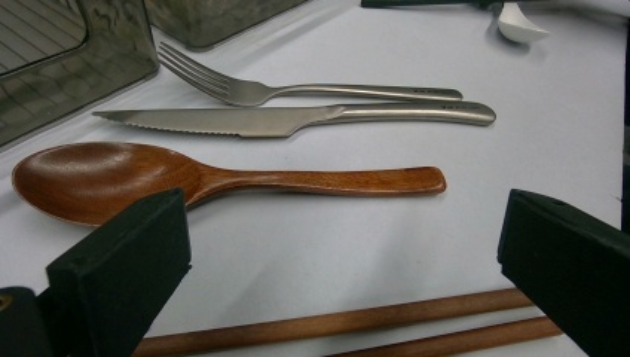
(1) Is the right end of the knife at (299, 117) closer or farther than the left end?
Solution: Farther.
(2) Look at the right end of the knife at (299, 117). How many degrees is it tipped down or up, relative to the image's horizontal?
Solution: Up by 3 degrees.
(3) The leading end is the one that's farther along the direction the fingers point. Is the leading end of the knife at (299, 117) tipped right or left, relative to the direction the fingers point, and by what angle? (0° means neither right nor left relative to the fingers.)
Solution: Right by 74 degrees.
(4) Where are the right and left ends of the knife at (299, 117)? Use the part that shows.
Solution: (496, 108) and (94, 127)
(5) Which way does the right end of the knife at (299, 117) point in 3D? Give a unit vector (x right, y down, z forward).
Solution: [0.96, -0.10, 0.26]
